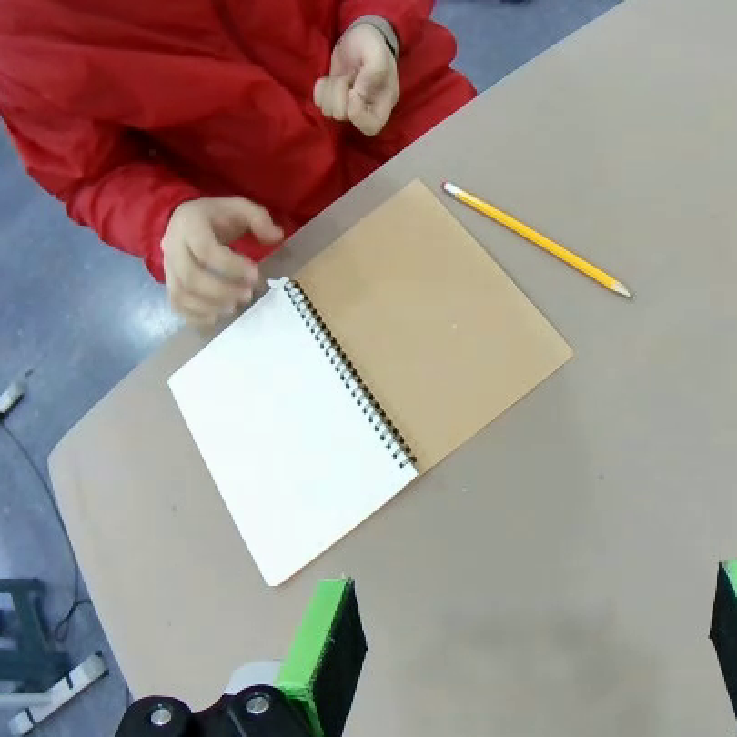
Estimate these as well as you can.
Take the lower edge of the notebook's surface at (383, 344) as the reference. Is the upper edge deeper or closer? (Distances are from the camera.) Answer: deeper
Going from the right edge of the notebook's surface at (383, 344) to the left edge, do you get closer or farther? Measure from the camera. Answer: farther
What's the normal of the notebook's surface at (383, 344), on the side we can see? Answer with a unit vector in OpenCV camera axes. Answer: (-0.39, -0.31, -0.87)
